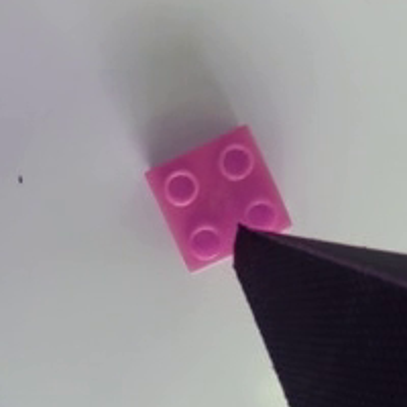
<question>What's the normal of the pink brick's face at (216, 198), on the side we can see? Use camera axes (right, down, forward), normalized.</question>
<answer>[0.02, -0.03, -1.00]</answer>
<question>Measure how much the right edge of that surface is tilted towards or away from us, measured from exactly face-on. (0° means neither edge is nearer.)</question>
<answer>3° away from us</answer>
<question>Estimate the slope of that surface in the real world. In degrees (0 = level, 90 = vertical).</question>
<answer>8°</answer>
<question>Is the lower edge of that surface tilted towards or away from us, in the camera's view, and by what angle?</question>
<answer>2° towards us</answer>
